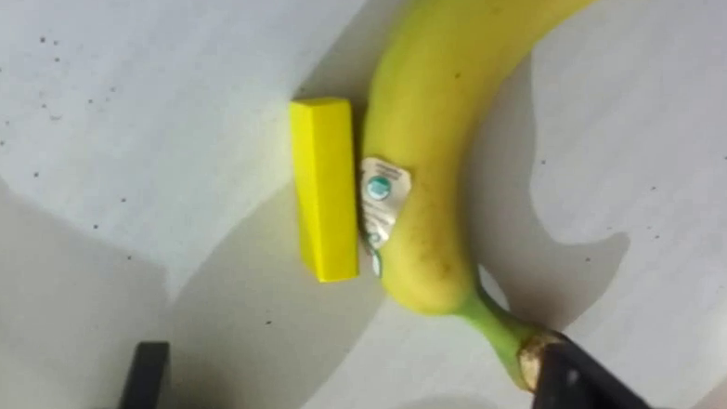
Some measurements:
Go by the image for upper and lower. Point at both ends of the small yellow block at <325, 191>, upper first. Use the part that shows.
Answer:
<318, 97> and <332, 281>
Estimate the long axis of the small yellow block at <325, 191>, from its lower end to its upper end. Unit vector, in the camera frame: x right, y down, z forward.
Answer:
(-0.07, -0.98, -0.21)
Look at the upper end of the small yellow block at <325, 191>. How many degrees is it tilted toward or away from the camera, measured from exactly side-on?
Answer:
11 degrees toward the camera
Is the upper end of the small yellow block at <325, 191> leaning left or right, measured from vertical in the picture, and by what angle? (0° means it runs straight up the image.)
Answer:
4 degrees left
